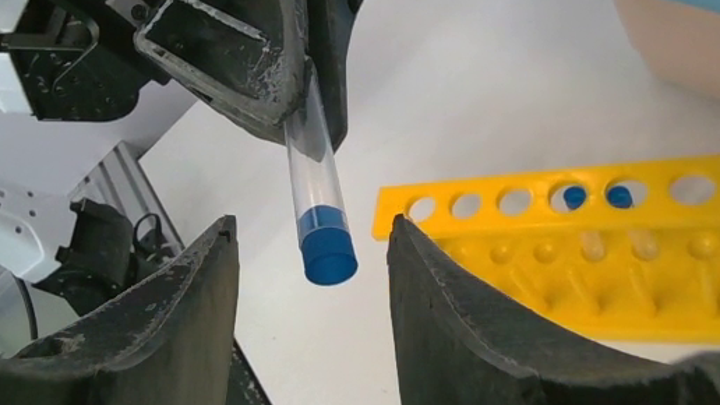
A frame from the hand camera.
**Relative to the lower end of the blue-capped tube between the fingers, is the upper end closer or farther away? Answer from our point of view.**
Farther away

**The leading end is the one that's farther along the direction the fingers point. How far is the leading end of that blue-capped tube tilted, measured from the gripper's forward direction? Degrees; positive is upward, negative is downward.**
-6

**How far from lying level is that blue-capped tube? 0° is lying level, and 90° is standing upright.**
3 deg

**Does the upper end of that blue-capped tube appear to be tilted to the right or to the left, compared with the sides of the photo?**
Left

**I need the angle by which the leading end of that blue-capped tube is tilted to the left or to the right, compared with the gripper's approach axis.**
6 deg left

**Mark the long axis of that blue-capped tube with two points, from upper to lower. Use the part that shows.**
(x=299, y=72) and (x=330, y=285)

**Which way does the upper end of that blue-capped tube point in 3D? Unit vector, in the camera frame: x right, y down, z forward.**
[-0.15, -0.75, 0.65]

